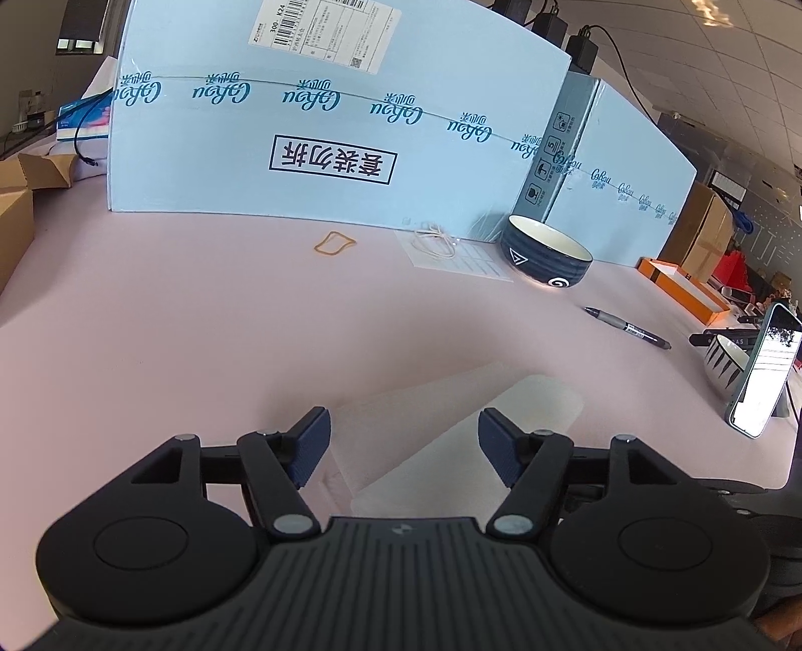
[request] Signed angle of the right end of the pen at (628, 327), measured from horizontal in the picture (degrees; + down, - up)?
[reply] 24
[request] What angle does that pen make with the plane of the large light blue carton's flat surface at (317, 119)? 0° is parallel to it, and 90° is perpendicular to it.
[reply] 33 degrees
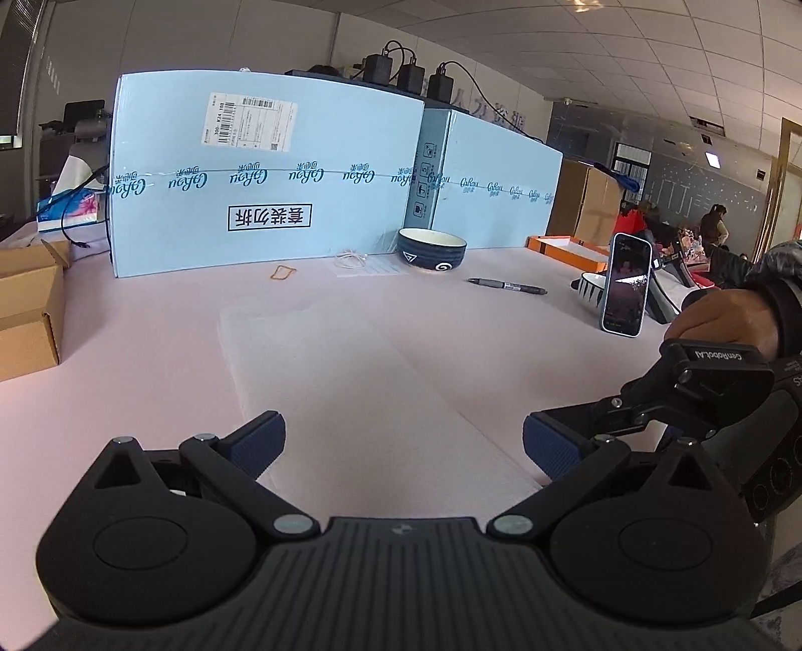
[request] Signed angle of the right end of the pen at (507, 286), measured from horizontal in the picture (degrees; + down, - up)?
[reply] 9
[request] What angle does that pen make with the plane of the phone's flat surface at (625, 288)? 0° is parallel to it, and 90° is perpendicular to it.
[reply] 10 degrees
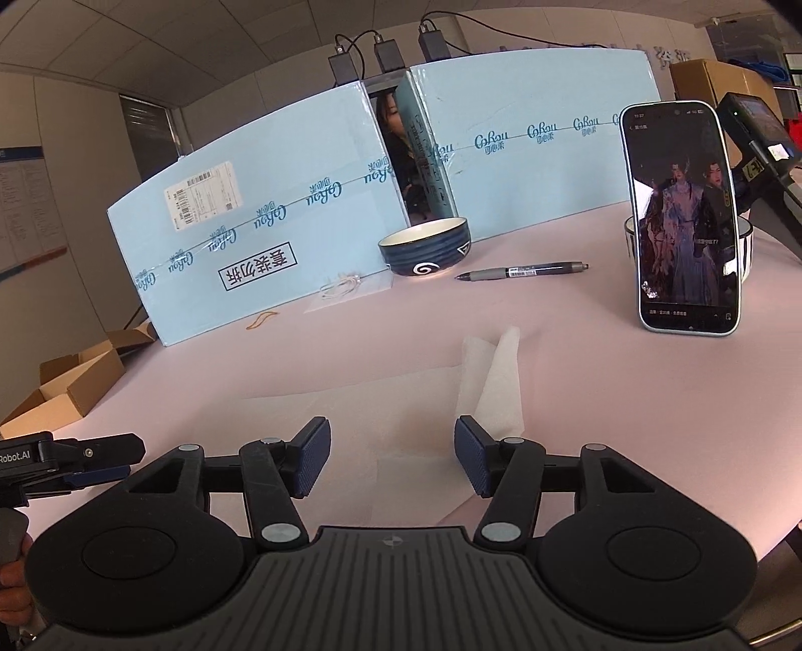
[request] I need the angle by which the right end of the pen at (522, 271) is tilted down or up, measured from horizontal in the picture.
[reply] 5 degrees up
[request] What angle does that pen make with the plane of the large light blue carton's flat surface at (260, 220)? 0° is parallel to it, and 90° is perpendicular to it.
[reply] 32 degrees
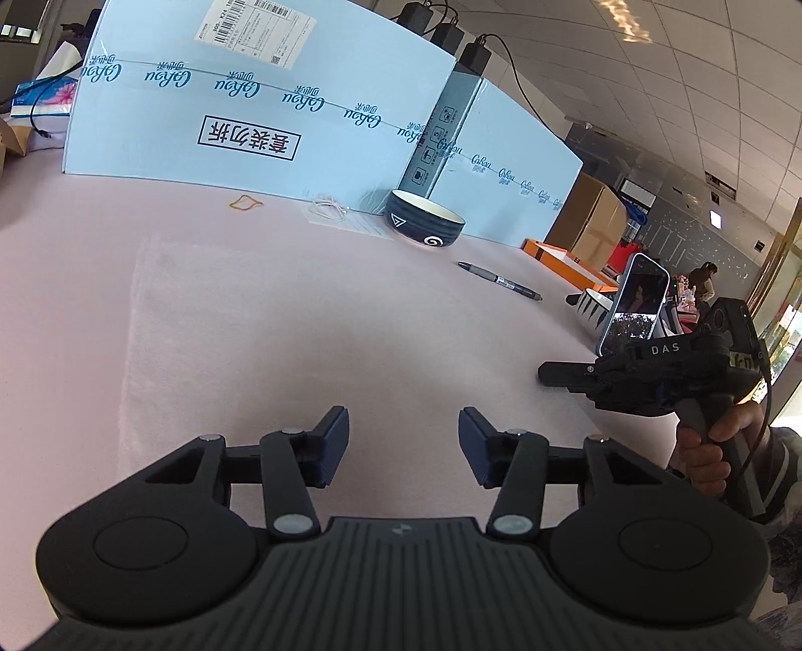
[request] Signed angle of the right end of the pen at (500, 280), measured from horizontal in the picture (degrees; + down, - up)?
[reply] 23
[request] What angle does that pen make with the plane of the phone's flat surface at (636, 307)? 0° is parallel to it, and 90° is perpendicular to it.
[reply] 10 degrees
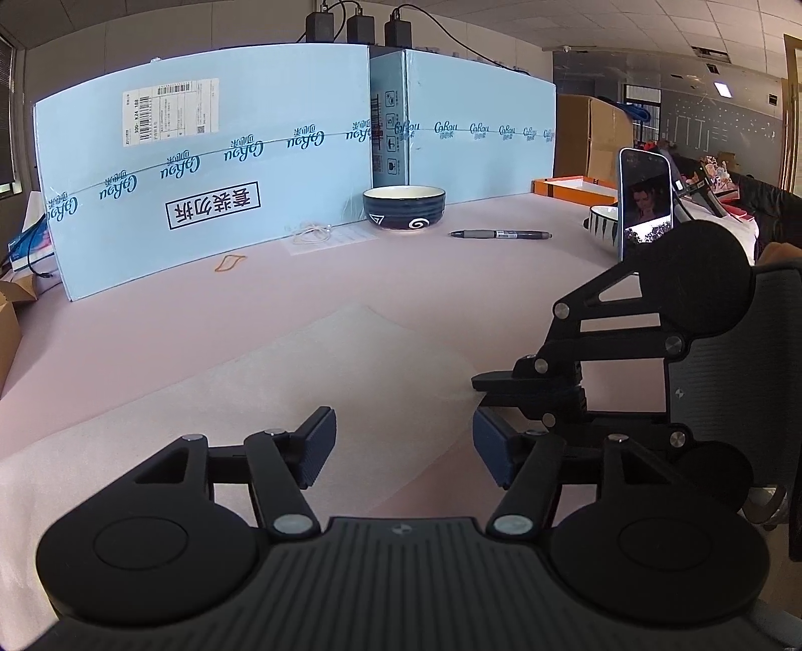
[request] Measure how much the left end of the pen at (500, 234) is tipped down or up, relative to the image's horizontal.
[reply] 1 degree up
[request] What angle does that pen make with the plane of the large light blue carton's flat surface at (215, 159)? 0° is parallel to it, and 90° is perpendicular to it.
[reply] 33 degrees
